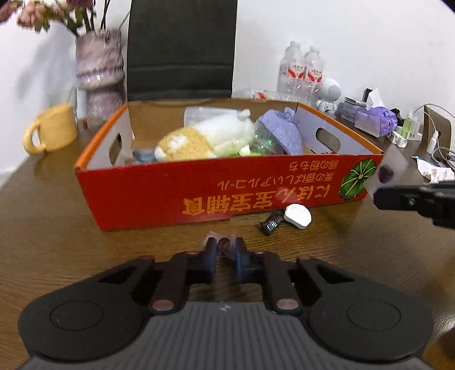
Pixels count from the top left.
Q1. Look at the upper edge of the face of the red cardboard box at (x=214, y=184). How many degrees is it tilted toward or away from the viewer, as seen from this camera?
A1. 38 deg toward the viewer.

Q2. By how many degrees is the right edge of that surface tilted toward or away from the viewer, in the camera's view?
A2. 13 deg away from the viewer.

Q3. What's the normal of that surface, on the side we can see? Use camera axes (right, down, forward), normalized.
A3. (0.23, 0.60, -0.77)

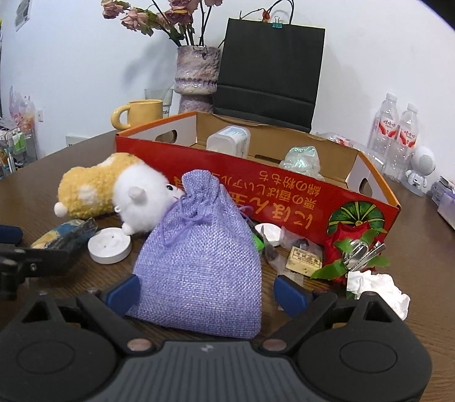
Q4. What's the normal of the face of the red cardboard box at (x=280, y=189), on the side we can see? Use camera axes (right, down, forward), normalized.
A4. (-0.35, 0.47, -0.81)

